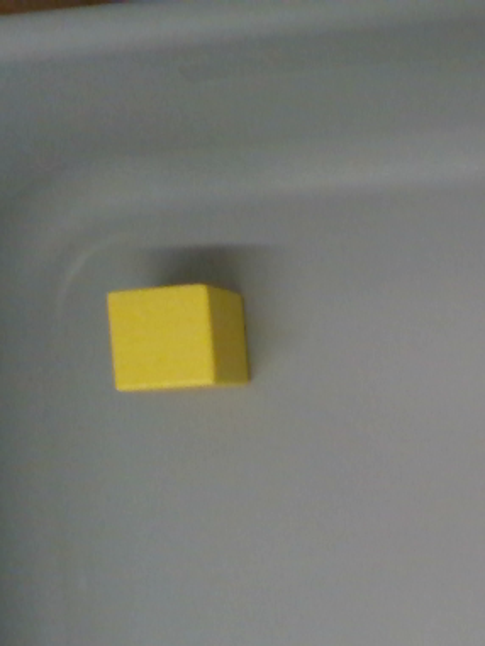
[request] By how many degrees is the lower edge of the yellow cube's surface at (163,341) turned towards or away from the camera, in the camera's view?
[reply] towards by 4°
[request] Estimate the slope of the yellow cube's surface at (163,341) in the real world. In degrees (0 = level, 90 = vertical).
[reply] 2°
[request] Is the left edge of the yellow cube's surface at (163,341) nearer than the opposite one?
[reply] no
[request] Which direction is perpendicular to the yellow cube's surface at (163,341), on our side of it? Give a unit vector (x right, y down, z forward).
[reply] x=-0.32, y=-0.09, z=-0.94
